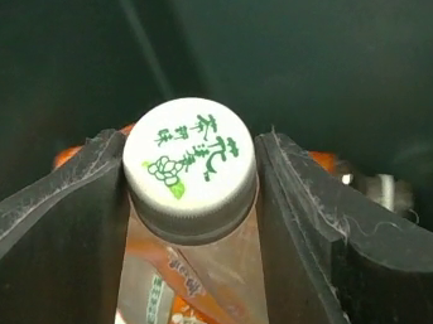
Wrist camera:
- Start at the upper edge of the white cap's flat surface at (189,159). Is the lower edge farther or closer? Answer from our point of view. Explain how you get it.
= Normal (right, down, forward): (-0.08, -0.38, -0.92)
Result: Closer
